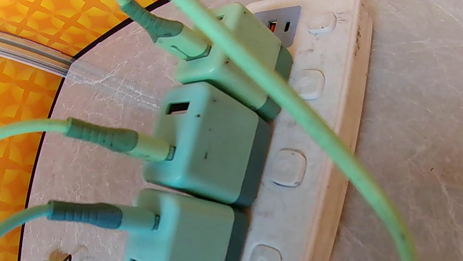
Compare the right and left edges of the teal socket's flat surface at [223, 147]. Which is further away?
right
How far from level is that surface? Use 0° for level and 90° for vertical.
85 deg
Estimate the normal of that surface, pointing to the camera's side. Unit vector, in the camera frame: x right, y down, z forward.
x=0.72, y=-0.01, z=-0.70
